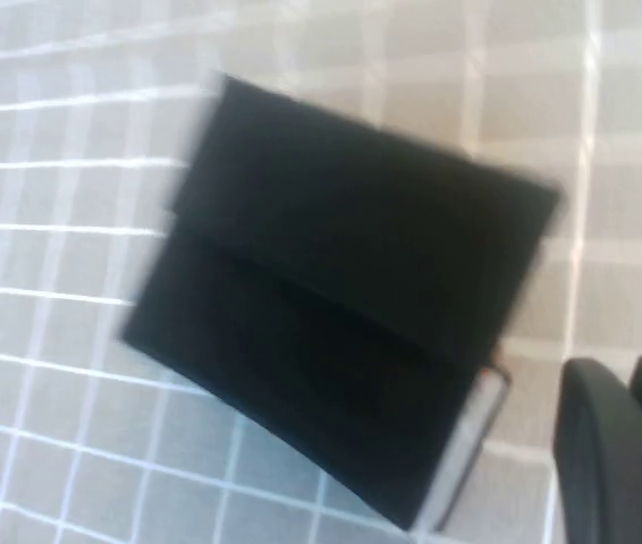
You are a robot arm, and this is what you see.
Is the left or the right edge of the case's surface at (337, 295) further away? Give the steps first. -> Normal (right, down, forward): [-0.50, -0.15, -0.85]
Result: left
